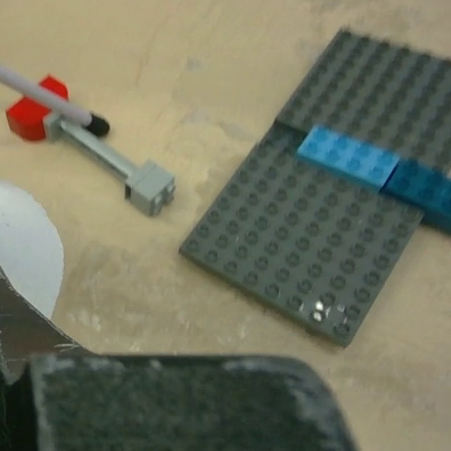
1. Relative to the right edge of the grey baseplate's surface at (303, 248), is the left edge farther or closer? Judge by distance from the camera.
closer
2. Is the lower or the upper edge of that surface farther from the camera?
upper
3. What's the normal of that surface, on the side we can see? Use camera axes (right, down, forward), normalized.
[0.16, -0.47, -0.87]
